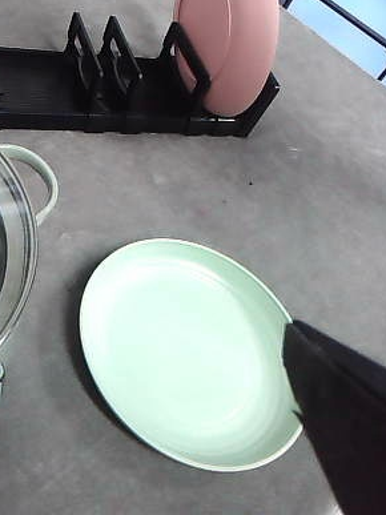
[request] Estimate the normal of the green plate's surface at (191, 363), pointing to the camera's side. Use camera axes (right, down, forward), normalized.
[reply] [0.41, -0.56, -0.72]
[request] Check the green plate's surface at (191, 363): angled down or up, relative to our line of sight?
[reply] Up
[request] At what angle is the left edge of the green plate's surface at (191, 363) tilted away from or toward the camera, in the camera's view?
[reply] Toward by 27 degrees
